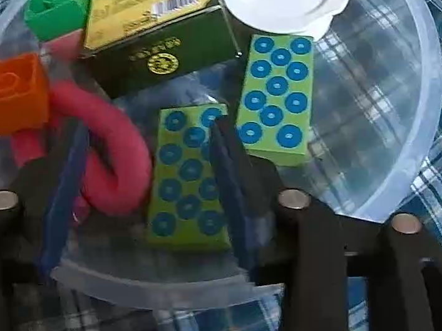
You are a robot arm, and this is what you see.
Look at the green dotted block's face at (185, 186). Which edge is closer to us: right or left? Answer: Right
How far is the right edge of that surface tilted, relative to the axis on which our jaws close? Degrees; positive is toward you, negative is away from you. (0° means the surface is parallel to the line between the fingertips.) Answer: 16
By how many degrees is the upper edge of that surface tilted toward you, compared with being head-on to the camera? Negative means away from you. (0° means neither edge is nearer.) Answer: -20
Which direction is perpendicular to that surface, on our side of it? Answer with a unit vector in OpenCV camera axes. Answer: x=-0.12, y=-0.39, z=-0.91
